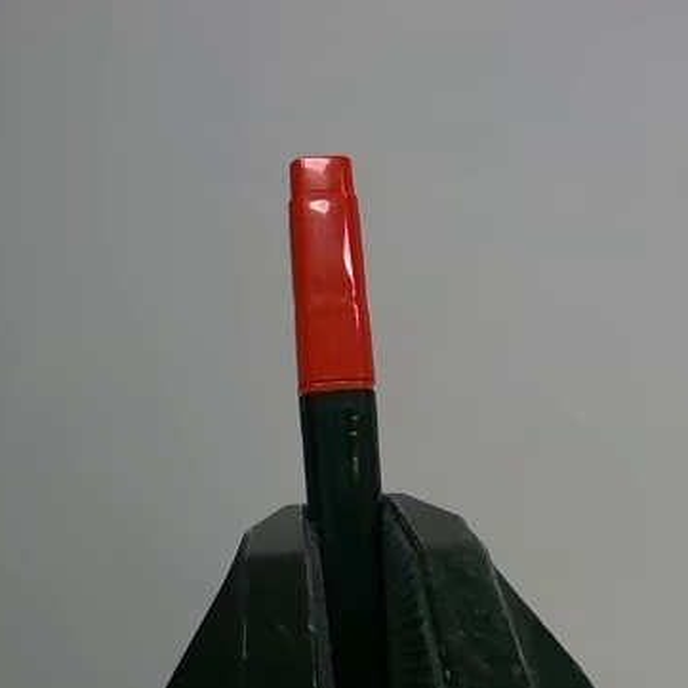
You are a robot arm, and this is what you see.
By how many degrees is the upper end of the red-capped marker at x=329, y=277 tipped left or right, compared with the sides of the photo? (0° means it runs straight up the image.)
left by 4 degrees

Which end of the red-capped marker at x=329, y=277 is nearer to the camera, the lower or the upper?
lower

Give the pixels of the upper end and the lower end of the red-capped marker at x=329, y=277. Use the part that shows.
x=322, y=155 and x=336, y=391

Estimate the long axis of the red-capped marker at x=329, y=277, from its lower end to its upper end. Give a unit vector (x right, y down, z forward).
(-0.06, -0.92, 0.39)

